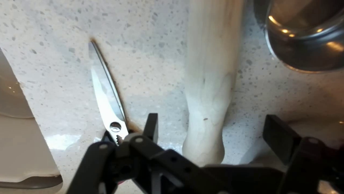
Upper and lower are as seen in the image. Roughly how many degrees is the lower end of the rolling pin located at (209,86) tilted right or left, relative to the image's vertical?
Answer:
Left by 6°
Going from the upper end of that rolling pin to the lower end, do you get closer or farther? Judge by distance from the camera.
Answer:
Farther
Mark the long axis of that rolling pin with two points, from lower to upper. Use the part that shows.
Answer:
(201,166) and (218,0)
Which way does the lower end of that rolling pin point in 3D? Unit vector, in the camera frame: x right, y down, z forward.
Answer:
x=0.03, y=0.79, z=0.61
